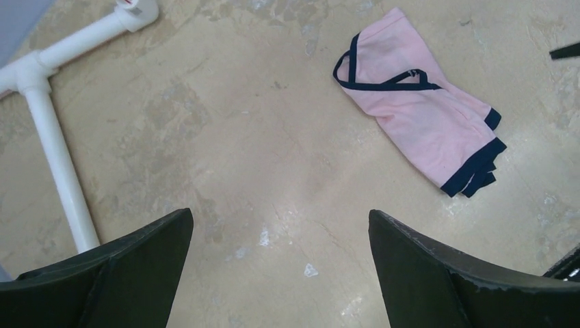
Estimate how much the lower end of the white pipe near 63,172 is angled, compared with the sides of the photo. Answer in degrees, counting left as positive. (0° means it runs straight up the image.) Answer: -18
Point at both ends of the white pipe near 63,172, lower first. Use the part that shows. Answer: 88,250 and 35,87
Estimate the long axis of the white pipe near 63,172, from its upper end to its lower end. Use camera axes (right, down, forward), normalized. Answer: x=0.35, y=0.94, z=-0.06
